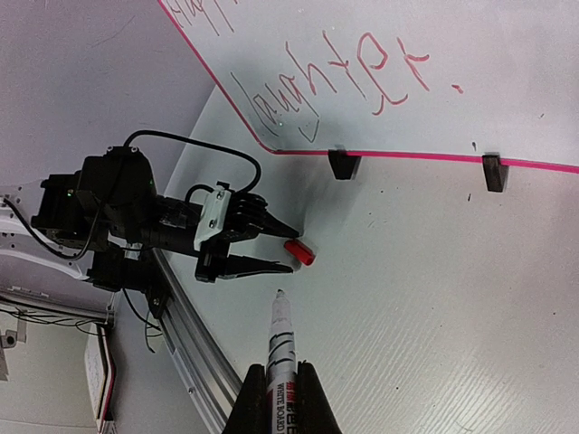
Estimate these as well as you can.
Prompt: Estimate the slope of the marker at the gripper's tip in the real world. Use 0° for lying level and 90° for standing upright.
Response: 36°

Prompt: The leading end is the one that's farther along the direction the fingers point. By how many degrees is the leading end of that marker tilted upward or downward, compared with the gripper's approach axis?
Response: 14° down

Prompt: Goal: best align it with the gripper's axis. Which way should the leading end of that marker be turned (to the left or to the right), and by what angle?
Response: 0°

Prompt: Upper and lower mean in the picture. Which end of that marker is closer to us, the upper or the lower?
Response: Lower

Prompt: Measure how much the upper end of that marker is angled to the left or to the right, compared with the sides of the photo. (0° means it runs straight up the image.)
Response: 0°

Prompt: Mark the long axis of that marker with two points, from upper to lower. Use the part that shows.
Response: (x=281, y=289) and (x=282, y=433)

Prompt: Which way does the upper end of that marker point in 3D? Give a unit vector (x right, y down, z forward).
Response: [-0.03, -0.21, 0.98]

